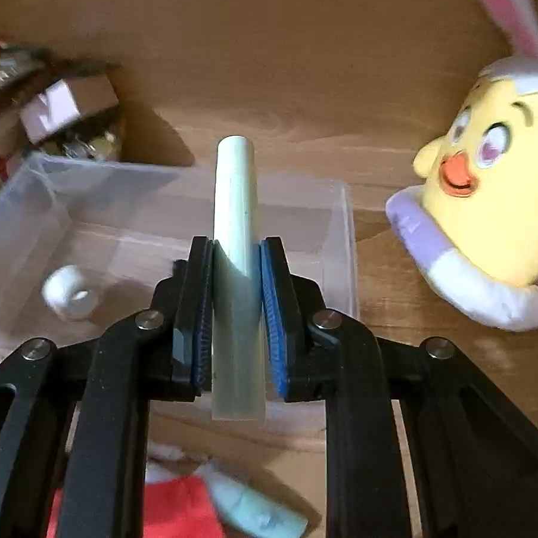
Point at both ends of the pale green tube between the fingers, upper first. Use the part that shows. 234,135 and 240,420
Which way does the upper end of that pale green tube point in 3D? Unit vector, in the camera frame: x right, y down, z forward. [-0.06, -0.92, 0.39]
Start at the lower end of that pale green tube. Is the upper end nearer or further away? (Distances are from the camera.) further away
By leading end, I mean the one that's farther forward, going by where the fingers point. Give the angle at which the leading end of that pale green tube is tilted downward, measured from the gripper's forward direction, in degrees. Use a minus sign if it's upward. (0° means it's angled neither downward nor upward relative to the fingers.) -35
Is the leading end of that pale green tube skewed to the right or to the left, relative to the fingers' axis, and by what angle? 1° to the left
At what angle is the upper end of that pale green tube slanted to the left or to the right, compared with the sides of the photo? 1° to the left
